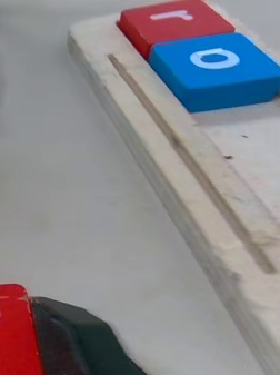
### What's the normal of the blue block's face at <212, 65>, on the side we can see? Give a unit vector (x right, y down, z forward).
[0.20, -0.74, -0.65]

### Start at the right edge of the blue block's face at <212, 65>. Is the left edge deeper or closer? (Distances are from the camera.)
Closer

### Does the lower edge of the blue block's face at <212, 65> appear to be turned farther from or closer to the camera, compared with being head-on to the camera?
Closer to the camera

